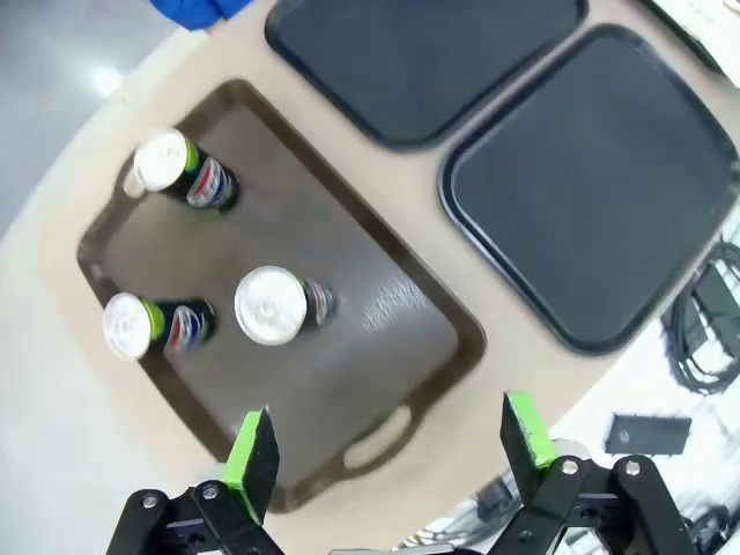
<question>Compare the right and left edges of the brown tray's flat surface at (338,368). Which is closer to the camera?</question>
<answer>right</answer>
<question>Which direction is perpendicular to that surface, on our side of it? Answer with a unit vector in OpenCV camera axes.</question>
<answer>(-0.09, -0.05, -0.99)</answer>
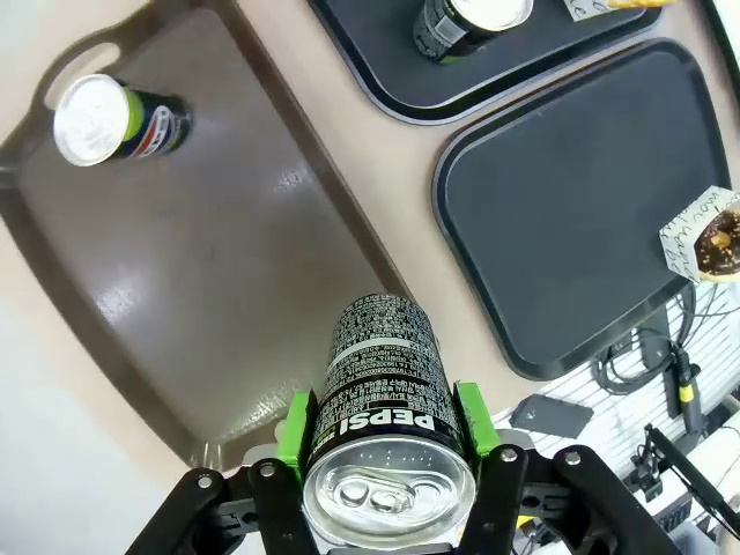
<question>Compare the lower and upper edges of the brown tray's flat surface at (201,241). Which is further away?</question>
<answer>lower</answer>
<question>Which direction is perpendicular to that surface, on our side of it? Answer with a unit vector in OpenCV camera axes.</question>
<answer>(0.09, 0.32, -0.94)</answer>
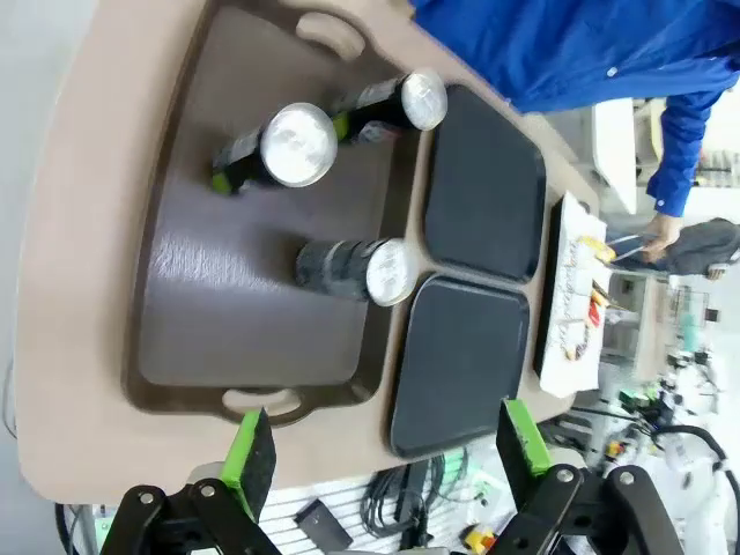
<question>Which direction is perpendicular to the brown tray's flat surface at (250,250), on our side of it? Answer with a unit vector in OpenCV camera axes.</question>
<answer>(0.67, 0.10, -0.74)</answer>
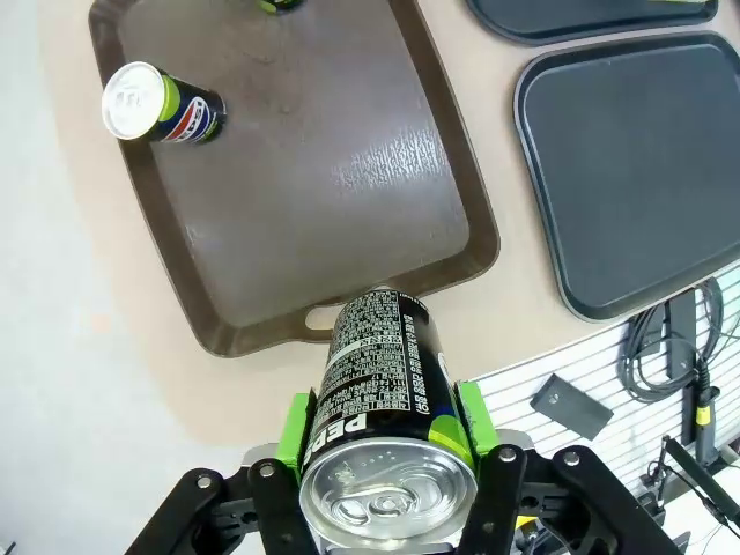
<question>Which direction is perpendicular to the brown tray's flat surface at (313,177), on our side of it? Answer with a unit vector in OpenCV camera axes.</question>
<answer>(0.00, 0.25, -0.97)</answer>
